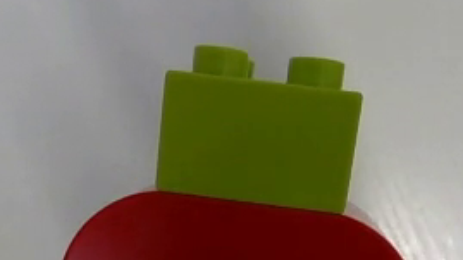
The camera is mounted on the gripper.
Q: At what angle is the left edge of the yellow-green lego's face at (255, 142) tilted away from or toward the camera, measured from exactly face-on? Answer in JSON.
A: {"direction": "away", "degrees": 4}
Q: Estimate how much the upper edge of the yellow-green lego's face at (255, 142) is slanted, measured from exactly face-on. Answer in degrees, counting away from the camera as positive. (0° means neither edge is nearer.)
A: 0
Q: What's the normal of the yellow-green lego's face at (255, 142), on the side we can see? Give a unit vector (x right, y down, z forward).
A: x=-0.10, y=-0.02, z=-0.99
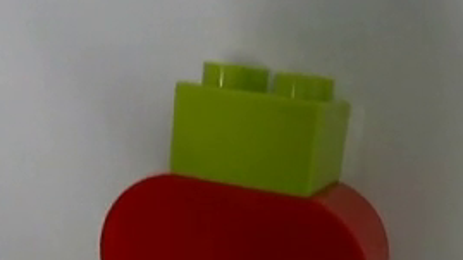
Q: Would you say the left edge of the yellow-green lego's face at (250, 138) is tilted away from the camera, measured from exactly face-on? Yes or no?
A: yes
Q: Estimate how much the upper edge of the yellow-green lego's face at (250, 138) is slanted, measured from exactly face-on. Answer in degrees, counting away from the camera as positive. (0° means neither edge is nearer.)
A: -3
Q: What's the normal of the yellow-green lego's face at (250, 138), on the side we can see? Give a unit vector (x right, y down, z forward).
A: x=-0.33, y=0.04, z=-0.94
